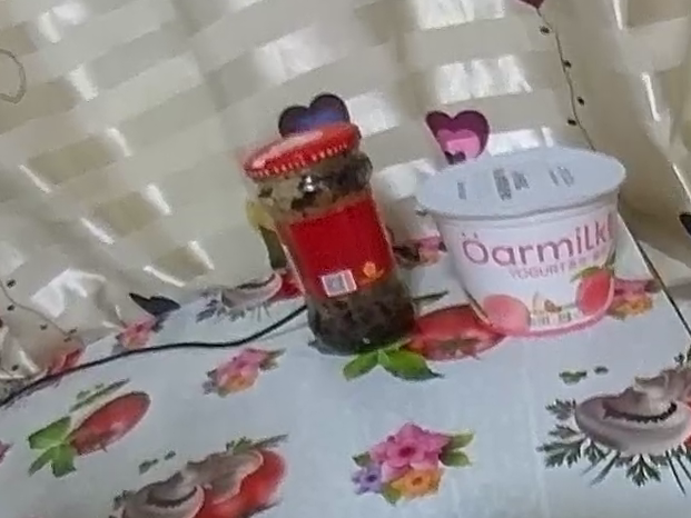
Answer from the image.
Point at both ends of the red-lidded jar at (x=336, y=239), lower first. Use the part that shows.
(x=372, y=349) and (x=299, y=132)

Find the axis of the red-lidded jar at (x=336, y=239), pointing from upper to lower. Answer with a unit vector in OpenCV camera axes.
x=0.28, y=0.88, z=0.38

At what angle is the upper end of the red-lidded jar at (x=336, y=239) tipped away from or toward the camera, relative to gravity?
2° toward the camera.

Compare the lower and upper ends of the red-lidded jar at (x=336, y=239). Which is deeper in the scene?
The lower end.

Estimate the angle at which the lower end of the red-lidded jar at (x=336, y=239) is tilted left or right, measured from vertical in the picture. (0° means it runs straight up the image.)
19° right.

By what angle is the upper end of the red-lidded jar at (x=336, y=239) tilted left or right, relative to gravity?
1° right.

